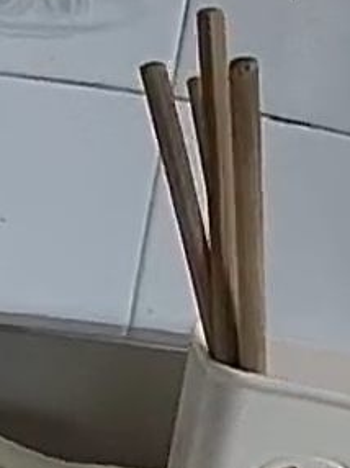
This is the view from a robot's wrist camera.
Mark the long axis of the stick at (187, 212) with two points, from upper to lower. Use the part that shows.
(152, 62) and (219, 365)
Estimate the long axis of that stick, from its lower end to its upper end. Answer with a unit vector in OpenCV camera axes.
(-0.20, -0.91, -0.36)
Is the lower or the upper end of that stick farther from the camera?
lower
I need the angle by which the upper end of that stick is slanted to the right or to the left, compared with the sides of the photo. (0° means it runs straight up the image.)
left by 12 degrees
